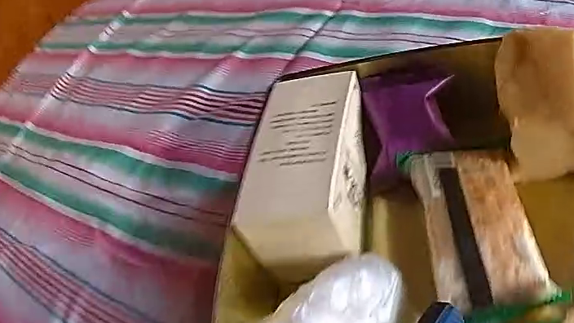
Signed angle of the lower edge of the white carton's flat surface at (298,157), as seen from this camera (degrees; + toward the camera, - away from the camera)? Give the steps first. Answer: Normal (right, down, forward): x=-0.34, y=-0.68, z=-0.65
Result: 47
